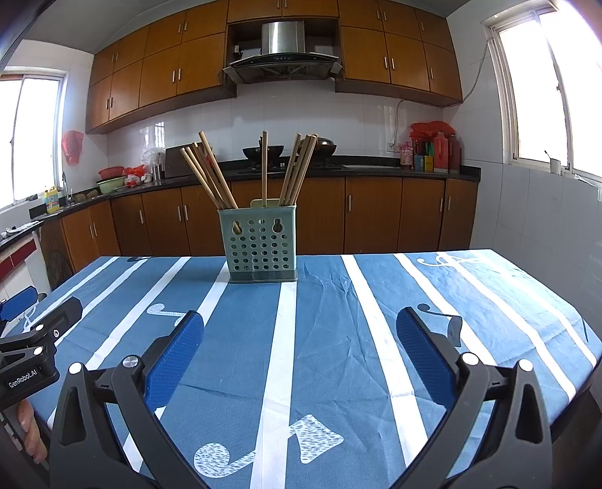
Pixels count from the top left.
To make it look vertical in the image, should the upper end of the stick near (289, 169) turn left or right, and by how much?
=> Turn it left by 15 degrees
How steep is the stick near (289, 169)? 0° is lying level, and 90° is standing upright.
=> 64 degrees
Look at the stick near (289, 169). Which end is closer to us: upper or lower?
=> Upper
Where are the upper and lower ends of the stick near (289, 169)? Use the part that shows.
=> (299, 133) and (280, 206)
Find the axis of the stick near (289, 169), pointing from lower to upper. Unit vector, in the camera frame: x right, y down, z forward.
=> [0.26, -0.72, -0.64]
